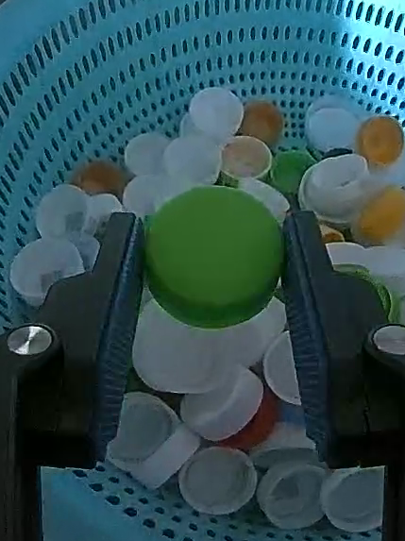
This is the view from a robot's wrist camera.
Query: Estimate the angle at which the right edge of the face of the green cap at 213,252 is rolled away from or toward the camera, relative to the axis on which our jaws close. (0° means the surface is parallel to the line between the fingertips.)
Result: Toward by 2 degrees
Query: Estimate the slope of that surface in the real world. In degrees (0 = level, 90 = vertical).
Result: 8 degrees
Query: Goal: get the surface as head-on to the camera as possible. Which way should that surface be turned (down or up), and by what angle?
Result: Turn it down by 24 degrees
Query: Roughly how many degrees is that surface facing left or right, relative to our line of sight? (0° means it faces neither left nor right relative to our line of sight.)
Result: Left by 1 degree
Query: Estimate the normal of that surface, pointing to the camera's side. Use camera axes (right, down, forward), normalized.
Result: (-0.03, -0.38, -0.93)
